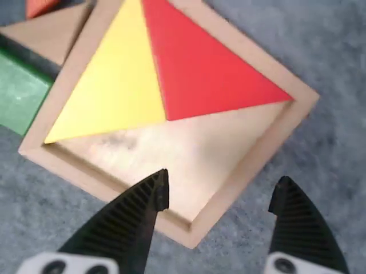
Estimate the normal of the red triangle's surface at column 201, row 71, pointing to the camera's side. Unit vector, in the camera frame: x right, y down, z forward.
[0.03, 0.30, -0.95]
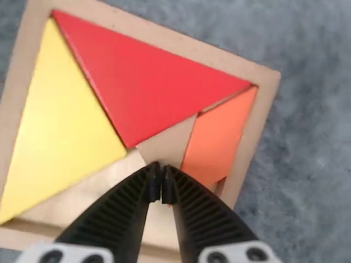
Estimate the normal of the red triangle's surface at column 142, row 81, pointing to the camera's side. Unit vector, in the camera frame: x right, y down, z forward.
[0.14, 0.14, -0.98]
